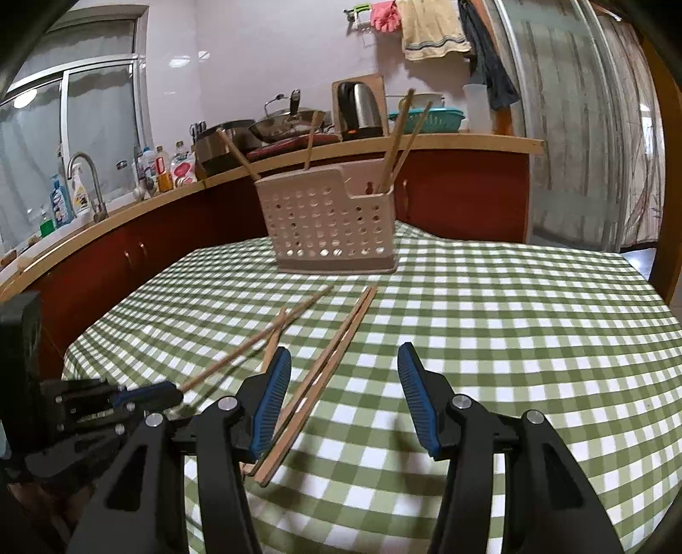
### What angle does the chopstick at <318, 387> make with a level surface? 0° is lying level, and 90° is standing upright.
1°

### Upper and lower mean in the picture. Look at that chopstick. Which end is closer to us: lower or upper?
lower

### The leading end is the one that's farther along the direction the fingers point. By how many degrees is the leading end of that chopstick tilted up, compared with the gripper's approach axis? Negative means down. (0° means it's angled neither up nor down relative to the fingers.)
17

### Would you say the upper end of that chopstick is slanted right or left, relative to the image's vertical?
right

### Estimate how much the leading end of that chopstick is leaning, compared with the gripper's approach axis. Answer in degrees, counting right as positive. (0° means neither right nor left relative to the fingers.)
23

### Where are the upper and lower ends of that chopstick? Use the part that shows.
<376, 286> and <258, 484>

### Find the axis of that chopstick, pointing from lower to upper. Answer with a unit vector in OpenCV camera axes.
(0.38, -0.46, 0.81)

